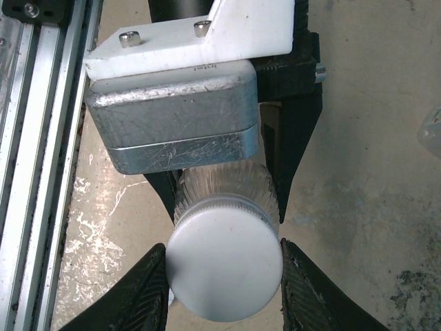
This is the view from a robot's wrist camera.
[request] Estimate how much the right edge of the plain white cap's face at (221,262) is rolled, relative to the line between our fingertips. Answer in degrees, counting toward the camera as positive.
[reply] 0
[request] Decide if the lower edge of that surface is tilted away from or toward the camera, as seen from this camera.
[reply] Away from the camera
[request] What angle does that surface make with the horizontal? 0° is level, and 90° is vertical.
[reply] 14°
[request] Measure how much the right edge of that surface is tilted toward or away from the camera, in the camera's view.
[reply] Toward the camera by 1°
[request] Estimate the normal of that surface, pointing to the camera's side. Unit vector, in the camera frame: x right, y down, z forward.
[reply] (-0.01, 0.16, -0.99)
